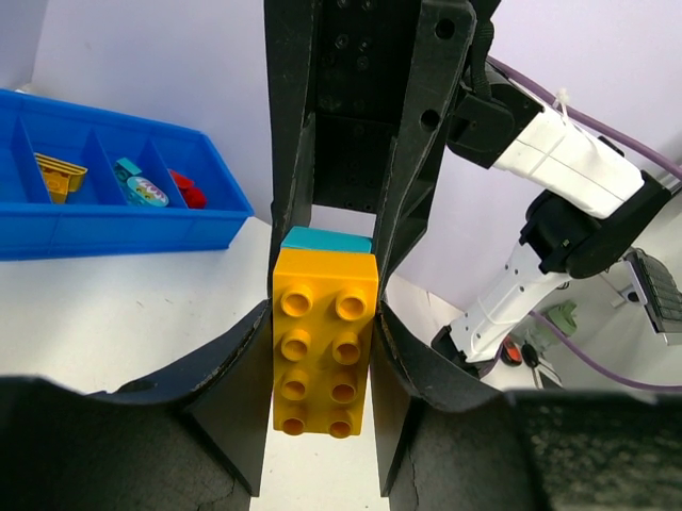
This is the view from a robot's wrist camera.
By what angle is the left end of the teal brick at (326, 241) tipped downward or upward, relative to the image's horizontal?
Up by 6 degrees
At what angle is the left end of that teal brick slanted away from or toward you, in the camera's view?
0 degrees
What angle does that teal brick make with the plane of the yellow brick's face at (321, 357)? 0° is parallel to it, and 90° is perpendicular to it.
0 degrees
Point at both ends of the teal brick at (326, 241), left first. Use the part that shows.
(281, 237) and (371, 246)
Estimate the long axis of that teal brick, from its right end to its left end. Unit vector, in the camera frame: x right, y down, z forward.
x=-0.99, y=-0.10, z=-0.04
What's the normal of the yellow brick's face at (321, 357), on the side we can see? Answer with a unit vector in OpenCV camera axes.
x=0.01, y=0.37, z=-0.93
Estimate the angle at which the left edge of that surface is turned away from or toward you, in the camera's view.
Away by 2 degrees
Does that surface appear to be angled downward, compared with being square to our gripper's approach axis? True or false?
False
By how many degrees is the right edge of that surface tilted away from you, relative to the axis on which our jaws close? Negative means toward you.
1
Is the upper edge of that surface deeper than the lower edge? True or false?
False
